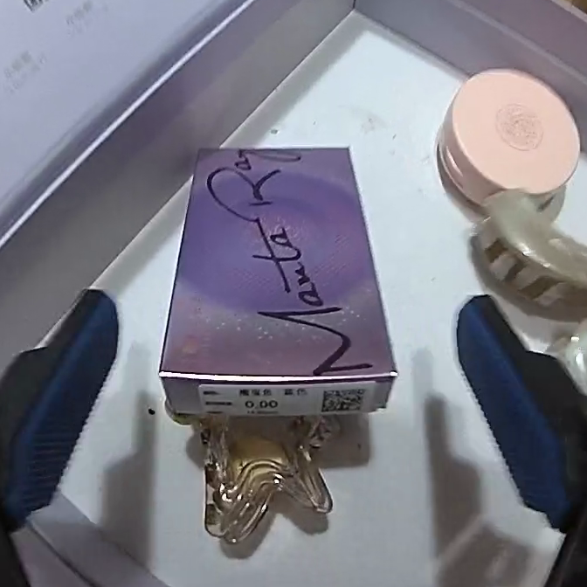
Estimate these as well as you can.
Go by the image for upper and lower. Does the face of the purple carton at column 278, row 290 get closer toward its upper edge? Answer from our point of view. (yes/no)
No.
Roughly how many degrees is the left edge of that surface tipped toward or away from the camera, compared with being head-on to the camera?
Toward the camera by 2 deg.
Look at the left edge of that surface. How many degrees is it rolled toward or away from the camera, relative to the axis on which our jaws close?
Toward the camera by 1 deg.
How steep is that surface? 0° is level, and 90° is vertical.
26 deg.
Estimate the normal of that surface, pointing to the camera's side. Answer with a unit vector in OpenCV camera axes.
[0.05, -0.63, -0.77]
